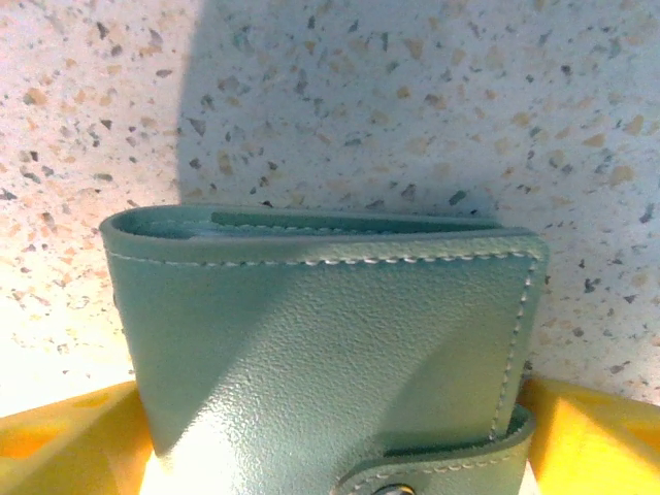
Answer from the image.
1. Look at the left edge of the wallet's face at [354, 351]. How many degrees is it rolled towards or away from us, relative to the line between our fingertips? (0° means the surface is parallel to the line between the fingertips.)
5 deg towards.
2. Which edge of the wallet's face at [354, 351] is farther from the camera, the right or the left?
Right.
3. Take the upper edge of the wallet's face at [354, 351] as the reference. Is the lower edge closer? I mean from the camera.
No.
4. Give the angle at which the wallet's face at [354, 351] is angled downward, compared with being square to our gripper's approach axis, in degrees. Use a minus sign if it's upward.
-4
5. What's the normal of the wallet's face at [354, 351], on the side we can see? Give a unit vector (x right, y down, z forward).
[0.07, 0.37, -0.93]
